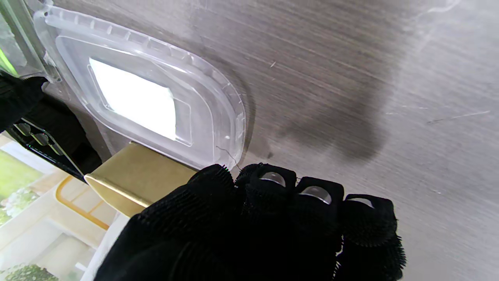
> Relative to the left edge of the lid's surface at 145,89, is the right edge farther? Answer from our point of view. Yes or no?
no
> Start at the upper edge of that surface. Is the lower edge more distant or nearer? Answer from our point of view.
more distant
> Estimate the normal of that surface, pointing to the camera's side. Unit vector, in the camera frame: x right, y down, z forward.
[-0.38, 0.70, -0.60]
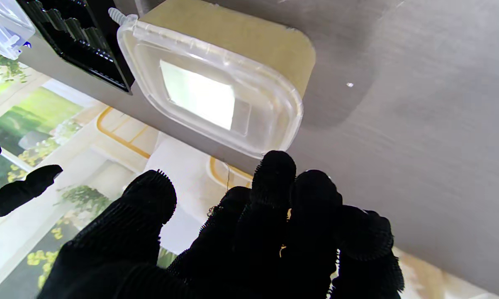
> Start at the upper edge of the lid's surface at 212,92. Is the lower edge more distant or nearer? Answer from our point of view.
more distant
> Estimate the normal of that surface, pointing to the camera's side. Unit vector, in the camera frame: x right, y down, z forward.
[-0.46, 0.75, -0.47]
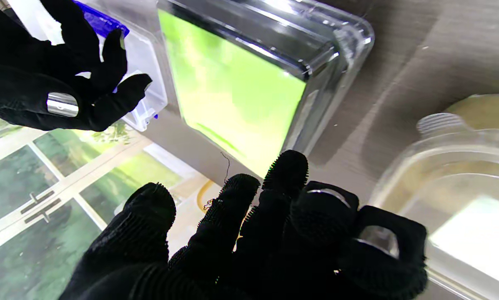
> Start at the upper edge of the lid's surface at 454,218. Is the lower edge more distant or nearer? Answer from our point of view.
more distant
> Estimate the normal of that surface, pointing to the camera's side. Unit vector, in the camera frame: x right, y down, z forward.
[-0.61, 0.56, -0.56]
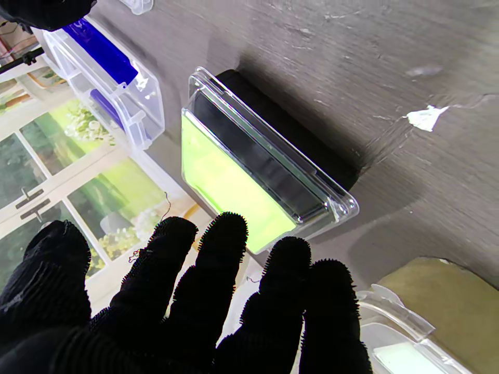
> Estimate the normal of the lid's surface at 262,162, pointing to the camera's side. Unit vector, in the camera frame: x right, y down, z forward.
[-0.38, 0.21, -0.90]
